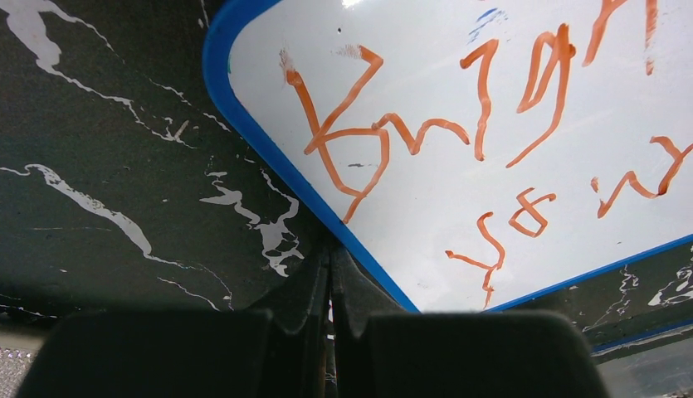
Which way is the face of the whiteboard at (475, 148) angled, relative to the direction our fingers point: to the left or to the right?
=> Right.
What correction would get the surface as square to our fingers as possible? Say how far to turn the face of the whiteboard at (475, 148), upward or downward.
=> Turn it 5 degrees down.
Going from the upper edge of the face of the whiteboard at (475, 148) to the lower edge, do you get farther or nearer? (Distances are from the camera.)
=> Farther.
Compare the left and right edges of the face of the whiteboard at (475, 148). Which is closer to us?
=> Left.
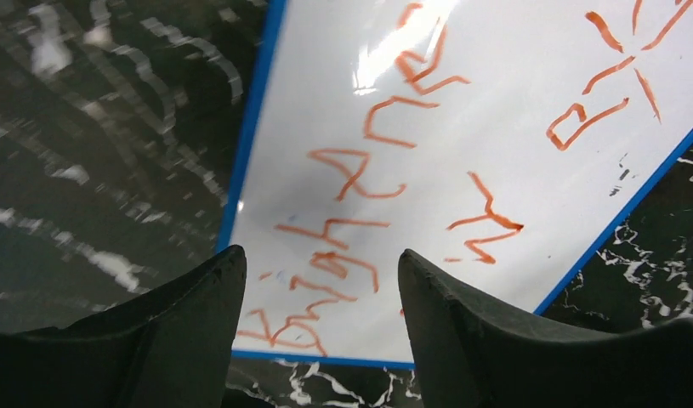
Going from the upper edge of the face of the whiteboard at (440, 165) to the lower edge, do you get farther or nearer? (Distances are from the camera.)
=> Farther.
